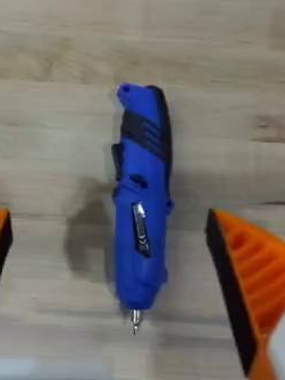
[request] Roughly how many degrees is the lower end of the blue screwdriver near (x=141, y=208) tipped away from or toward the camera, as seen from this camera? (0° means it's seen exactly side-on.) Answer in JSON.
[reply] {"direction": "toward", "degrees": 3}
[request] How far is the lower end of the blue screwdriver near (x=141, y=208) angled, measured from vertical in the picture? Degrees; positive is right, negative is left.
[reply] -2
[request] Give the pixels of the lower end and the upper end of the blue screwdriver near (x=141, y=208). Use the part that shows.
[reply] (x=137, y=332) and (x=146, y=84)
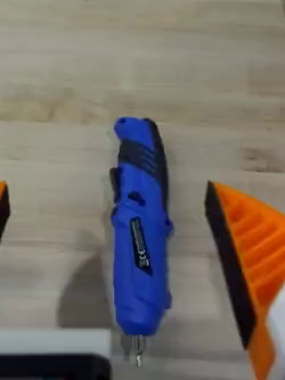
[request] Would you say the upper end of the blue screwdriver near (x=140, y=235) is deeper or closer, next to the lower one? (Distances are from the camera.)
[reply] deeper
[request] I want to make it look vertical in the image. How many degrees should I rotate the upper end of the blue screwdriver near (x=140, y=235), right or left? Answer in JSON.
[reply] {"turn": "none", "degrees": 0}
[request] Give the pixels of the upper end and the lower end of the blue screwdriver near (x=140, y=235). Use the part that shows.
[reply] (x=139, y=117) and (x=141, y=365)
